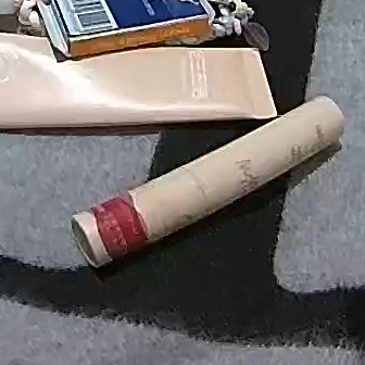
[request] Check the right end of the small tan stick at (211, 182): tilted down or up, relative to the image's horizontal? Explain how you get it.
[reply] Ends: right (340, 110); left (78, 245)
Result: Up
